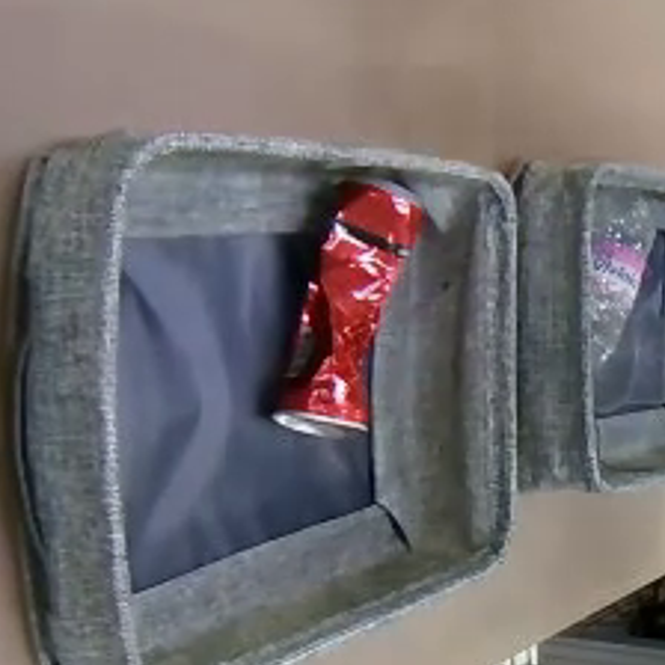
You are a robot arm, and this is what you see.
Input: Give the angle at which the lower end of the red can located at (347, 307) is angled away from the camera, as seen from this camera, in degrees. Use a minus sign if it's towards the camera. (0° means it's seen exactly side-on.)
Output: -11
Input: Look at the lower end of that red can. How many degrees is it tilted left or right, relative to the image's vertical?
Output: Left by 19°.
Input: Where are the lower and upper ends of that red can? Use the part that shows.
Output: (308, 432) and (391, 183)
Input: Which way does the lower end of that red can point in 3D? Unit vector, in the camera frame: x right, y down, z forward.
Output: [-0.30, 0.94, -0.17]
